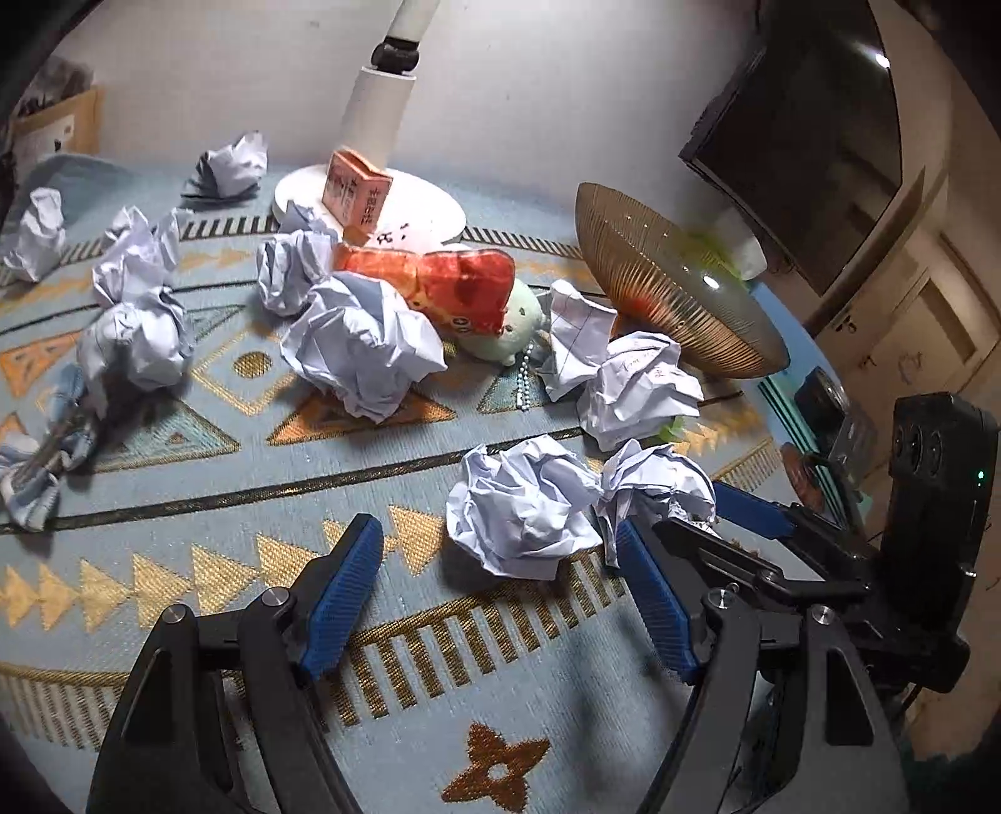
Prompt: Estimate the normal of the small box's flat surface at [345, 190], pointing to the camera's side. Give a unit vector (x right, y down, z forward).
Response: (-0.66, 0.29, -0.70)

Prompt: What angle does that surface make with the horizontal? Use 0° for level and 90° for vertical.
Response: 87°.

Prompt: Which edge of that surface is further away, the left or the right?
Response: Left.

